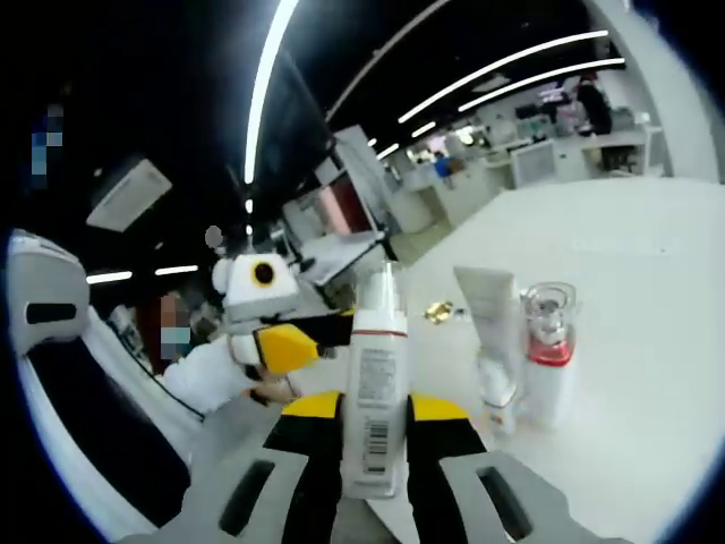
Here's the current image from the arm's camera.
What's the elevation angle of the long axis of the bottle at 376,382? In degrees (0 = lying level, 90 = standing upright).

33 degrees.

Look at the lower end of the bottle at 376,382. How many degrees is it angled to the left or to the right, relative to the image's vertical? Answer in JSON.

{"direction": "left", "degrees": 2}

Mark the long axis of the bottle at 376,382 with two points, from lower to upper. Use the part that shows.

371,499 and 381,262

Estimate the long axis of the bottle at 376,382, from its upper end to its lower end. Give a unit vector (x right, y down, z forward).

(-0.07, 0.86, -0.50)

